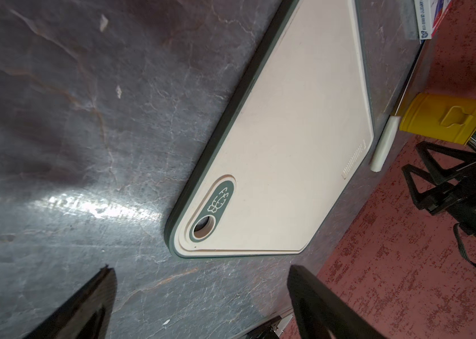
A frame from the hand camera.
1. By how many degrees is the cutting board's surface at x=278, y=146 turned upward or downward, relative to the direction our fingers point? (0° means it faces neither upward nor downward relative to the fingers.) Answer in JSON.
{"direction": "down", "degrees": 3}
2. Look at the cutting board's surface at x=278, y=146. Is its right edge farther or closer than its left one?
farther
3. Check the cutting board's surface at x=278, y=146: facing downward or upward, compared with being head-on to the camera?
down
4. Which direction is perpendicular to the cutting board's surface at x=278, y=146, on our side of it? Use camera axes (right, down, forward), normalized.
x=0.68, y=0.42, z=-0.60
